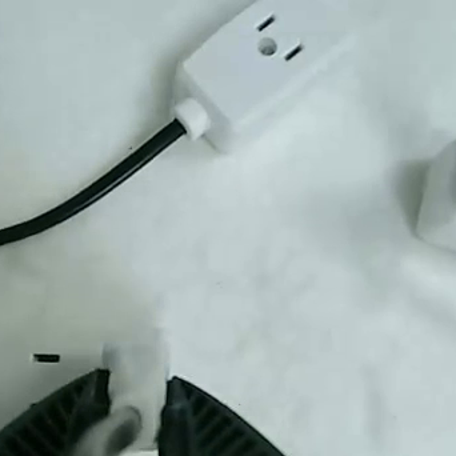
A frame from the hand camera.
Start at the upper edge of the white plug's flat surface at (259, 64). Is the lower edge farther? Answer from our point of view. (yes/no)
no
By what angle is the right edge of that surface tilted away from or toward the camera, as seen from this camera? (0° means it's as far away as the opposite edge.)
12 deg away
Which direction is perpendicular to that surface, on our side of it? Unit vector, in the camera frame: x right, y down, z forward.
(0.14, -0.32, -0.94)
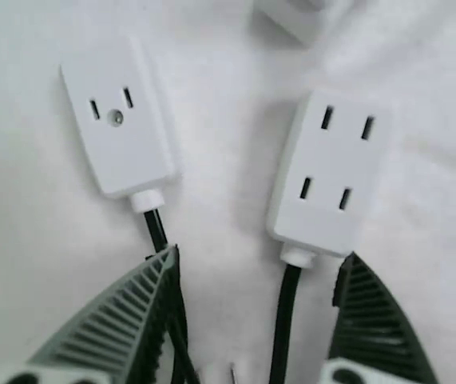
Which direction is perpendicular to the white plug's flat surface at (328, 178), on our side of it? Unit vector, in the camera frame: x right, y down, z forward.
(-0.07, 0.03, -1.00)
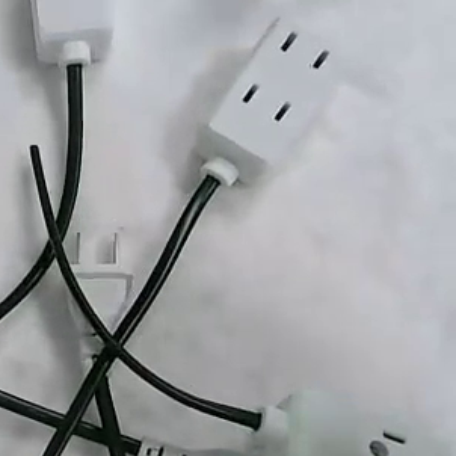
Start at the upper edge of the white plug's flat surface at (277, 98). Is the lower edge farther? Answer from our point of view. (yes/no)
no
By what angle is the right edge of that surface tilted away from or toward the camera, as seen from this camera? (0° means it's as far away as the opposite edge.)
14 deg away
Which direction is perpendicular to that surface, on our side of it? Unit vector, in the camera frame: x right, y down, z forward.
(0.17, -0.31, -0.93)
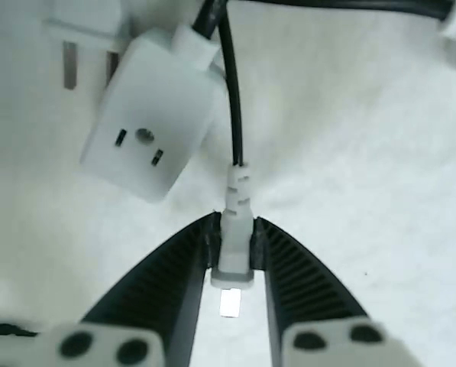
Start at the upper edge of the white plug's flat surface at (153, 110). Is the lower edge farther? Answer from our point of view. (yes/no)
yes
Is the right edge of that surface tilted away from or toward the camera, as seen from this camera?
toward
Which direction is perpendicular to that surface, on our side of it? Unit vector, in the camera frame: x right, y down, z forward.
(-0.13, 0.49, -0.86)
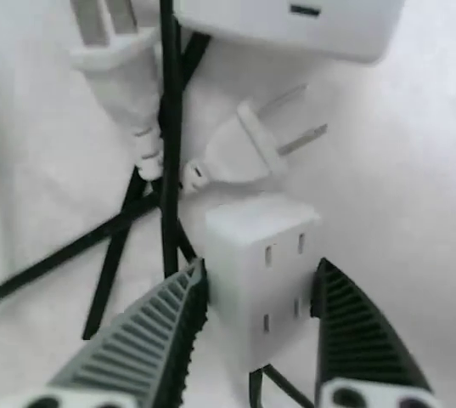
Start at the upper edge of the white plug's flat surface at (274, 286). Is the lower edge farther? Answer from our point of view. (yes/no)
yes
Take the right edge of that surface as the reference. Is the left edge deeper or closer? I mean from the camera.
closer
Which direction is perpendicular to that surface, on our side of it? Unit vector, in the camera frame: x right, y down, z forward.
(0.53, 0.32, -0.79)
